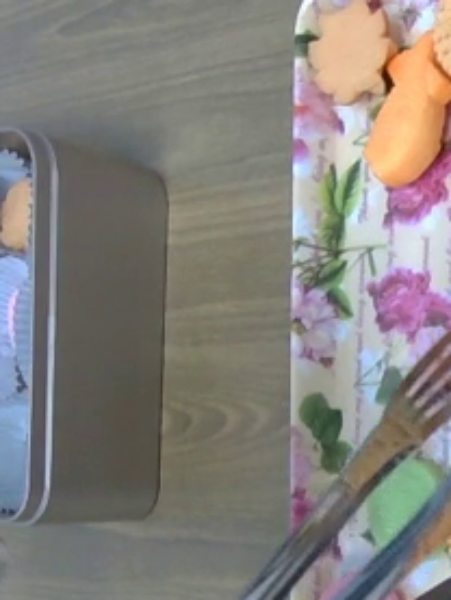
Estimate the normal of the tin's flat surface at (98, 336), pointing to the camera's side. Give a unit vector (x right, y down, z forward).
[0.63, -0.02, -0.78]

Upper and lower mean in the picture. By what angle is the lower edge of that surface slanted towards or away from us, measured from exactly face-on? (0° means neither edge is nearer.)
0 deg

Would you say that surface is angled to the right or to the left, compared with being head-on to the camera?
to the right

